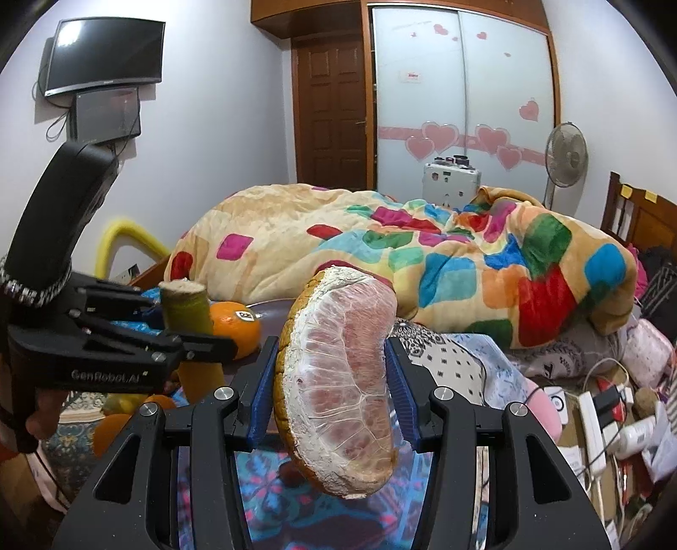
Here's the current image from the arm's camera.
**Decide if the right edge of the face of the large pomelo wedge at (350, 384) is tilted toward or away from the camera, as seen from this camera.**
away from the camera

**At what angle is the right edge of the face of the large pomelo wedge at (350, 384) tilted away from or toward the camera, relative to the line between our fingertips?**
29 degrees away from the camera

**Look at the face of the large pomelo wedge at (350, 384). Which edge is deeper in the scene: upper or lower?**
the upper edge

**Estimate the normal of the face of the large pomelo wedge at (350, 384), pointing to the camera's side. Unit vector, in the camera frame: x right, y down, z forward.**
x=0.50, y=-0.55, z=-0.67

